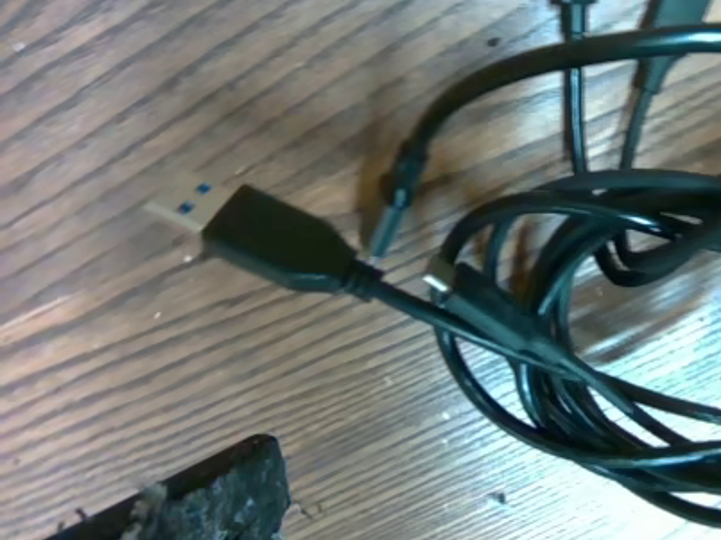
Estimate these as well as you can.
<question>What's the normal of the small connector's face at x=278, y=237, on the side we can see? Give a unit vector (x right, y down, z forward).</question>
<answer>[-0.13, -0.32, -0.94]</answer>
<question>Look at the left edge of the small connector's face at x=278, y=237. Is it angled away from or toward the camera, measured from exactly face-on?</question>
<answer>Away.</answer>
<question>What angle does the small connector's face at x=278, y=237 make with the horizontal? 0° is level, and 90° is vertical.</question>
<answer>41 deg.</answer>
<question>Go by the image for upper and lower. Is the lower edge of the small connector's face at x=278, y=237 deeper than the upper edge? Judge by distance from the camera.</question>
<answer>No.</answer>
